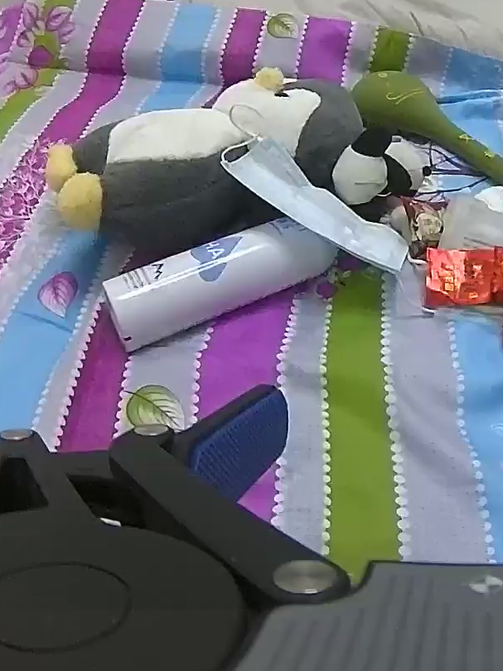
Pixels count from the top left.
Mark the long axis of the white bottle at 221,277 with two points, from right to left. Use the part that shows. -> 333,235 and 111,319
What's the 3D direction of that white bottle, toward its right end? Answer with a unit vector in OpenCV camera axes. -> x=0.88, y=-0.38, z=0.29
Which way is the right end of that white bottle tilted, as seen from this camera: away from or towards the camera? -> away
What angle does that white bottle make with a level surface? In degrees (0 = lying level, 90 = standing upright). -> 3 degrees
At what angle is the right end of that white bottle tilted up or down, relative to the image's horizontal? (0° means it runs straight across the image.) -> 21 degrees up
